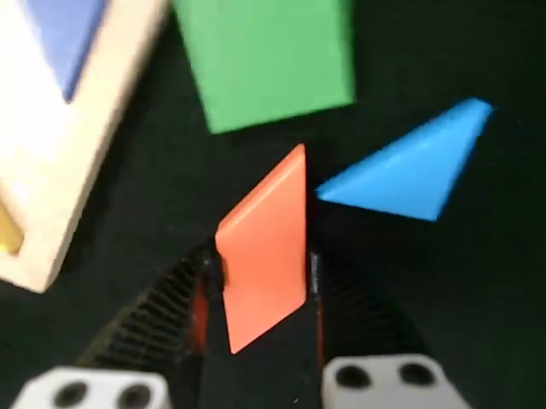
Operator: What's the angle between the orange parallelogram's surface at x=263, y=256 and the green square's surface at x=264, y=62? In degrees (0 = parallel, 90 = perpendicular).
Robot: 2°
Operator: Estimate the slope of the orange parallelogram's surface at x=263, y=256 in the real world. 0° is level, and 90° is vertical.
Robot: 3°
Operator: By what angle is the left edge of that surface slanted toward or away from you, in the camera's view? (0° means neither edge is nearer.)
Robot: 1° away from me
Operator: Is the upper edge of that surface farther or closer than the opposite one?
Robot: closer
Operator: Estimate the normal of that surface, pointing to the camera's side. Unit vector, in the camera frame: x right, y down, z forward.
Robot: [0.01, 0.48, -0.88]
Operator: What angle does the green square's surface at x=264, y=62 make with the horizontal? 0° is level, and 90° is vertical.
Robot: 1°
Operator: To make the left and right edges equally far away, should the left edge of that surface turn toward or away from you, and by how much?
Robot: turn it 1° toward me
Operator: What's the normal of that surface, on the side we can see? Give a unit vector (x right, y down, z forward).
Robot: [-0.01, 0.45, -0.89]
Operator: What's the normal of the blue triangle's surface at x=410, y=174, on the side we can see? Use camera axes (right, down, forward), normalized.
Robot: [-0.01, 0.45, -0.89]
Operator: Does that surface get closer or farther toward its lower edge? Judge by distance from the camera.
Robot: farther
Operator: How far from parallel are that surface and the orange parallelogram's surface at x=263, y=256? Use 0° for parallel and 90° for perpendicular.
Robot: 2°
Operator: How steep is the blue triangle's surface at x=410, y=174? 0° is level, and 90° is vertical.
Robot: 1°
